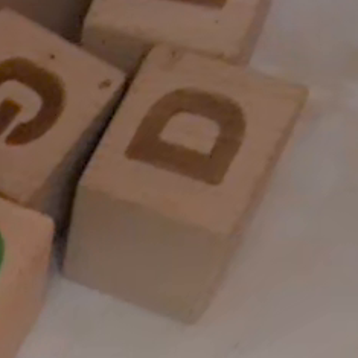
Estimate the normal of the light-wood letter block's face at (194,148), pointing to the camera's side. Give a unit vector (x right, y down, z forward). x=0.15, y=-0.57, z=-0.81
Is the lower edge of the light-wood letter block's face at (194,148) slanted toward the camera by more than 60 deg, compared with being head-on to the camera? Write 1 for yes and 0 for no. 0
